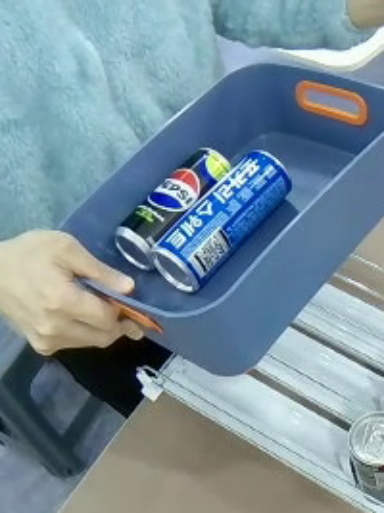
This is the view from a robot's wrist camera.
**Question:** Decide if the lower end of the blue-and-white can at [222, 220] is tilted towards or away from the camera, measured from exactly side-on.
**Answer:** towards the camera

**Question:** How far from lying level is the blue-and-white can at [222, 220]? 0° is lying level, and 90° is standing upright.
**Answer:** 0 degrees

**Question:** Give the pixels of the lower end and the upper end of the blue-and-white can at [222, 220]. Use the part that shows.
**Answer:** [167, 281] and [278, 161]

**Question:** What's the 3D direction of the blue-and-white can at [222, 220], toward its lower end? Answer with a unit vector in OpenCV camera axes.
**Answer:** [-0.62, 0.70, -0.36]

